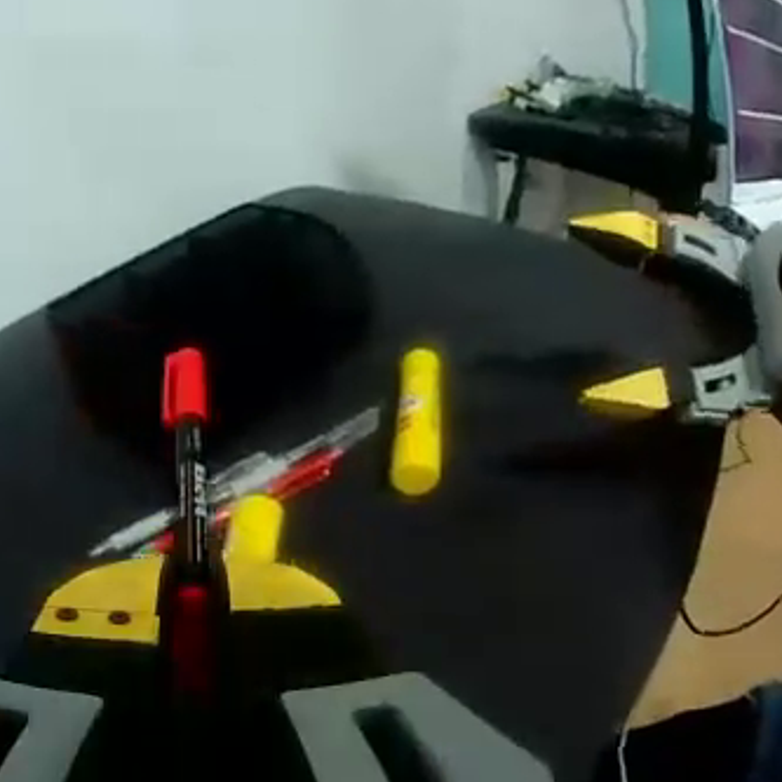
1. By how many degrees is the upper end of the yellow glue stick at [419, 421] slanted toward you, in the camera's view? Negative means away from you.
-45
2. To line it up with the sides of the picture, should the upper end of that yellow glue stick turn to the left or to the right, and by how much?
turn it to the left by 4 degrees
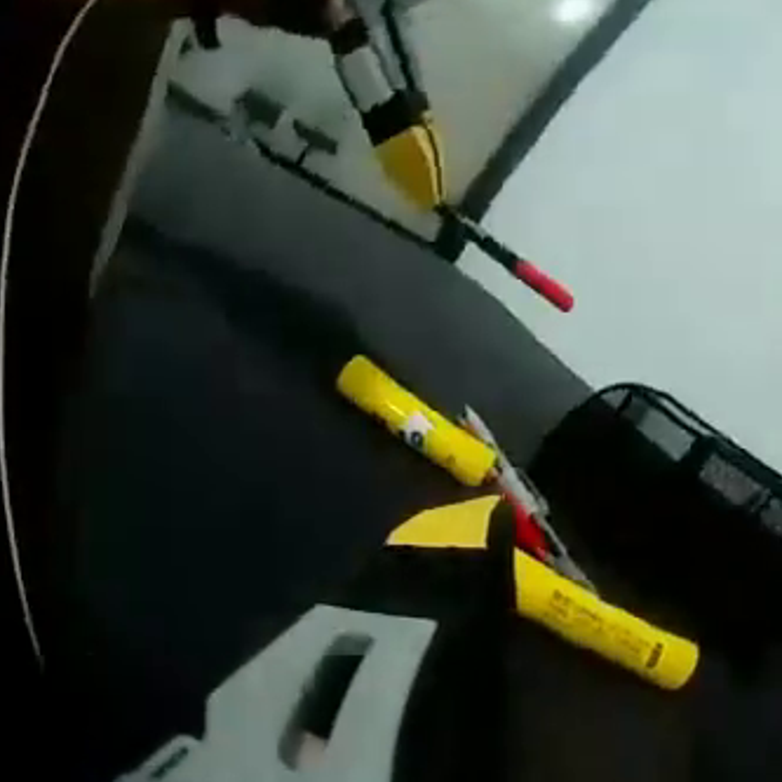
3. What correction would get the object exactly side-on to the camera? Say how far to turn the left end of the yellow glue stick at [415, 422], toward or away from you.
turn it toward me by 7 degrees
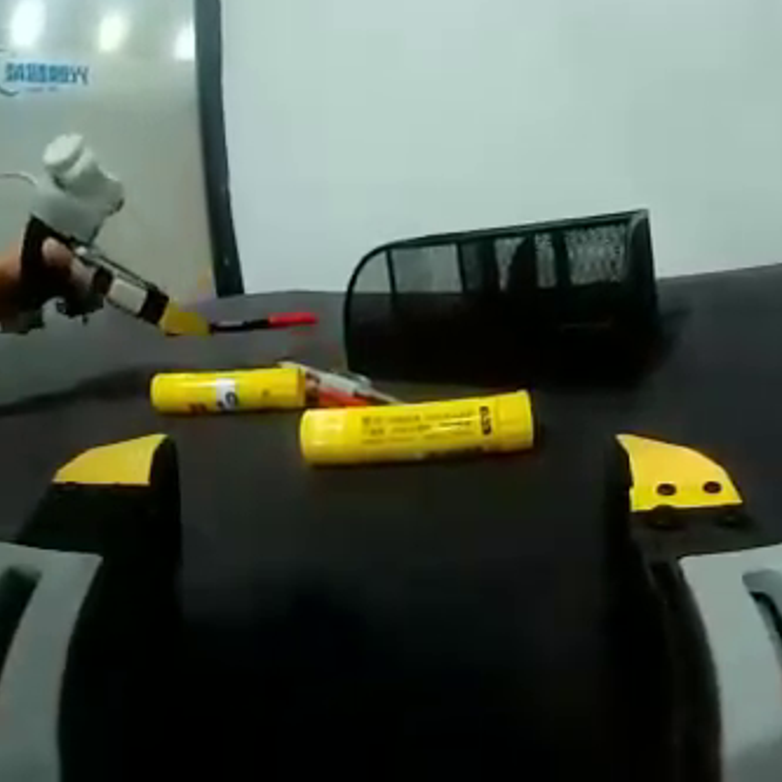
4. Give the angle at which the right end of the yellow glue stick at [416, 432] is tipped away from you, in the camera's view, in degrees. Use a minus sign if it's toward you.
-7
